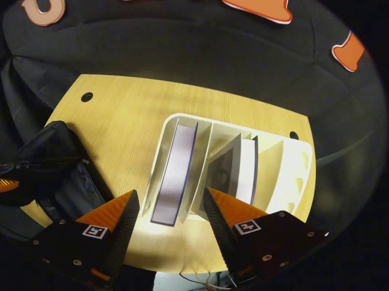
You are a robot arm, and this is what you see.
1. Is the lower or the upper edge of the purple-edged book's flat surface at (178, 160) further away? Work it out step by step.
Normal (right, down, forward): x=0.05, y=-0.34, z=-0.94
Result: upper
